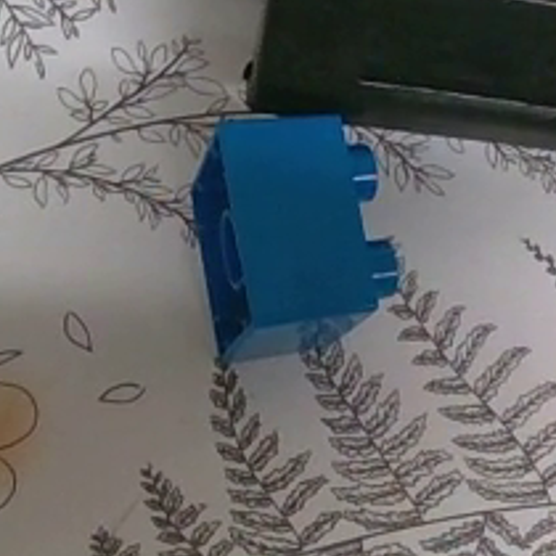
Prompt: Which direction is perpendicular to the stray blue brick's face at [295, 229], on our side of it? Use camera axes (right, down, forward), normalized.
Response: (0.18, -0.22, -0.96)

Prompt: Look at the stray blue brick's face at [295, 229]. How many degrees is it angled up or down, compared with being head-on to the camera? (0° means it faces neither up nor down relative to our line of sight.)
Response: up by 16 degrees

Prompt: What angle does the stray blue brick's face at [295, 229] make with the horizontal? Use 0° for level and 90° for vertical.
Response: 2 degrees

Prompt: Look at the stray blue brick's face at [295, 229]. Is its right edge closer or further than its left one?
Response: further

